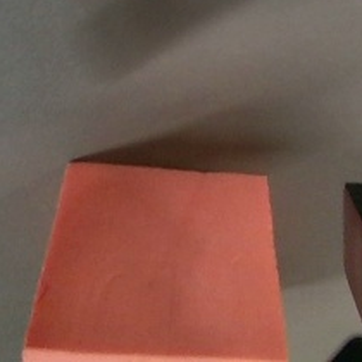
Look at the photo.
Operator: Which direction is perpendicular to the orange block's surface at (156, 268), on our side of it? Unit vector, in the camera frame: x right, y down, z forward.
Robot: (0.07, -0.69, -0.72)
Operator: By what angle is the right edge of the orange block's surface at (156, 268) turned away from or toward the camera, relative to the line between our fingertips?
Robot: Away from the camera by 5°
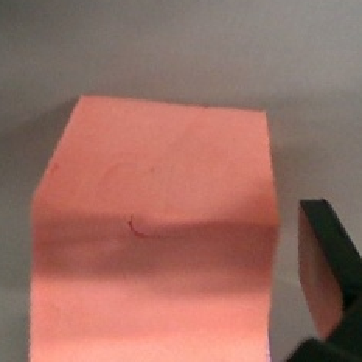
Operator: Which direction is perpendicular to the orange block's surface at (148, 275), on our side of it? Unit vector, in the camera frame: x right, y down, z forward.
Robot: (-0.03, 0.46, -0.89)
